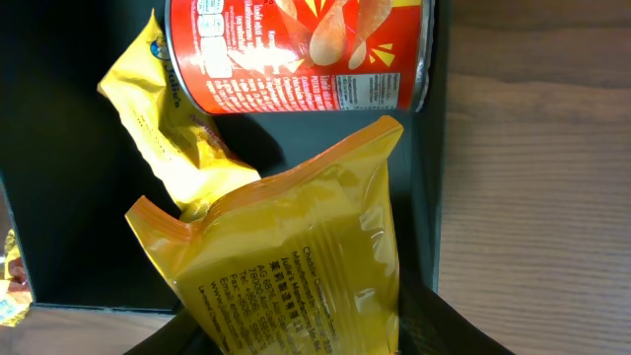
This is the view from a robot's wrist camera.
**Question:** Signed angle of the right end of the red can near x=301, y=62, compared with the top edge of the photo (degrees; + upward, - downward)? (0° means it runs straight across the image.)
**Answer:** 0

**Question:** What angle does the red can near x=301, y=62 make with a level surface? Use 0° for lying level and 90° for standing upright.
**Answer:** 0°

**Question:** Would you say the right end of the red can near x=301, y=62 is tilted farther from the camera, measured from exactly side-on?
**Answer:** no

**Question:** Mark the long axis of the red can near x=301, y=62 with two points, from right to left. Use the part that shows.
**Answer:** x=429, y=61 and x=170, y=63

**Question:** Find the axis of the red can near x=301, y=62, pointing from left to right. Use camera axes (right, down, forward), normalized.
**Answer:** [0.99, 0.05, -0.14]

